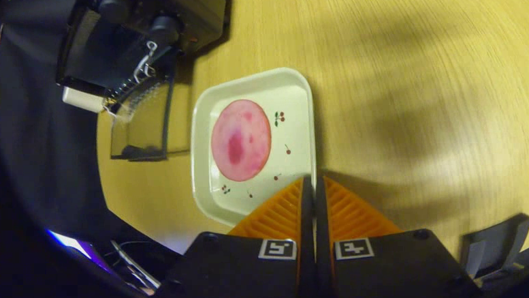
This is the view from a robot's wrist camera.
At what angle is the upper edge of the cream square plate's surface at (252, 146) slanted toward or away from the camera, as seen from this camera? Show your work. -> Normal (right, down, forward): (-0.59, 0.00, -0.81)
Result: 1 deg away.
